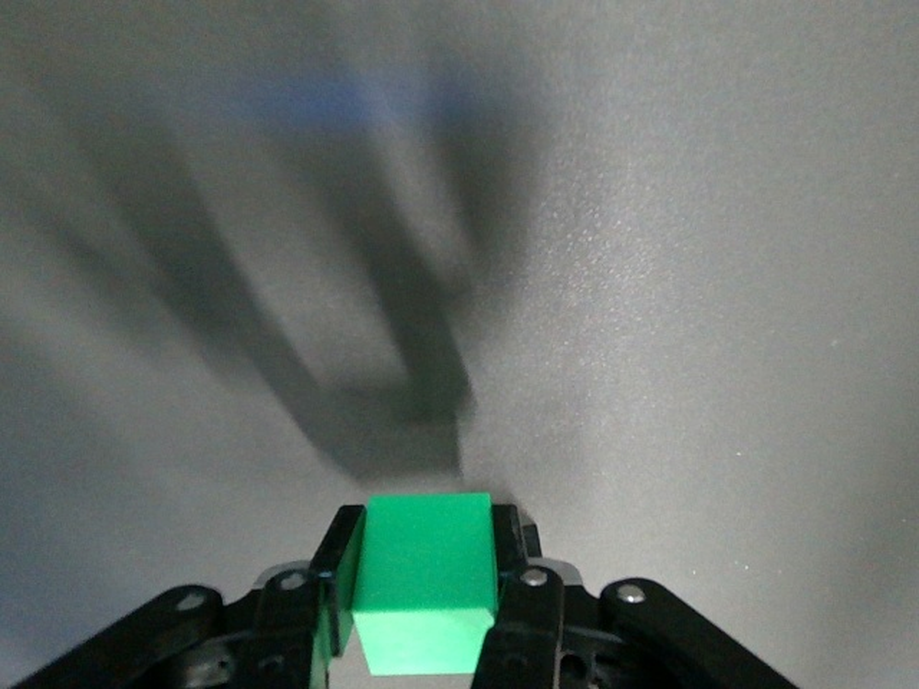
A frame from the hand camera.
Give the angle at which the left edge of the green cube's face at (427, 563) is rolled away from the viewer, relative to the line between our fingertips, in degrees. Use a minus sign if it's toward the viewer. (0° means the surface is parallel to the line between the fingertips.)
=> 0
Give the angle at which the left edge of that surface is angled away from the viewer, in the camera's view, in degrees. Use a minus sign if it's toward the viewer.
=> 4
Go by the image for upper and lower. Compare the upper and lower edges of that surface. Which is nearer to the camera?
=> Lower
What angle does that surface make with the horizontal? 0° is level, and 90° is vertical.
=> 89 deg
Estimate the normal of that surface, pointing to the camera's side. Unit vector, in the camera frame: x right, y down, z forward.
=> x=-0.02, y=-0.78, z=-0.63
